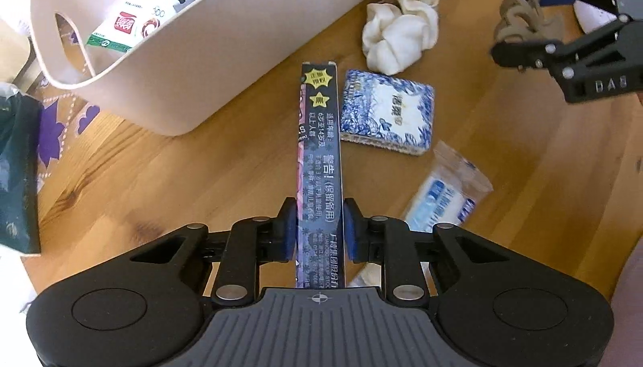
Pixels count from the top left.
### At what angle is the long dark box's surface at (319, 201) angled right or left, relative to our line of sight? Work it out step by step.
Normal (right, down, forward): (0.03, -0.36, -0.93)
Result: 1 deg right

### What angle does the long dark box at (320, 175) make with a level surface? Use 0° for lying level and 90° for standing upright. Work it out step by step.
Ends: upper (317, 62); lower (322, 288)
Axis, lower to upper (right, down, forward): (-0.02, -0.93, 0.36)
Up: (0.03, -0.11, -0.99)
Result: 15 deg

